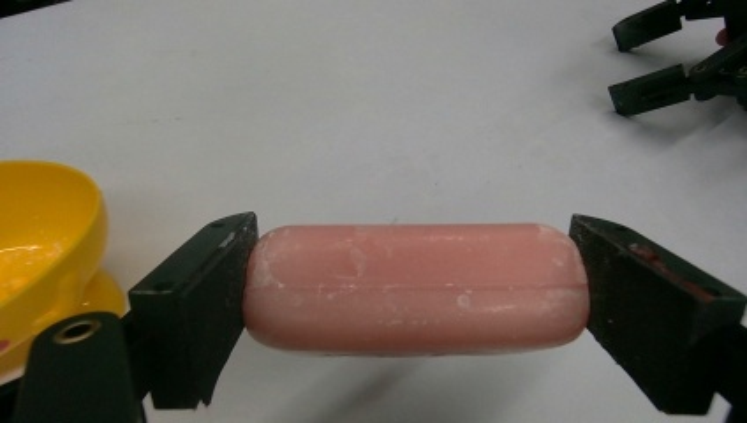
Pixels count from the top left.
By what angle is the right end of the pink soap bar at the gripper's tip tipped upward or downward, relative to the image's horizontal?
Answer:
1° up
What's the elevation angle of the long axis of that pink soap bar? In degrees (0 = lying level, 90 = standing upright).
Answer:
3°
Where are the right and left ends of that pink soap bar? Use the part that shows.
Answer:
<586, 286> and <244, 294>
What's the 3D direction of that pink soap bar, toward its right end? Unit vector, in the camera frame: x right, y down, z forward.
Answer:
[1.00, -0.02, 0.00]
